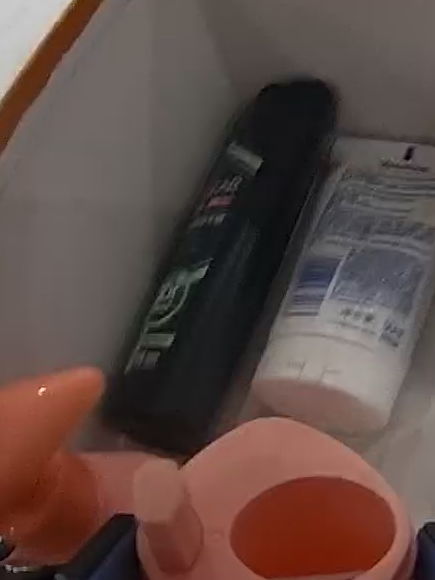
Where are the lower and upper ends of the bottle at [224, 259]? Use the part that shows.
[144, 445] and [309, 76]
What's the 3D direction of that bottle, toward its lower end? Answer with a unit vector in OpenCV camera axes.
[-0.37, 0.84, -0.41]
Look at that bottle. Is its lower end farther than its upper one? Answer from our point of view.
no
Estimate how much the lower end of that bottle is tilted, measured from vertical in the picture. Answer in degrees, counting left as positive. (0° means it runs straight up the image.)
24
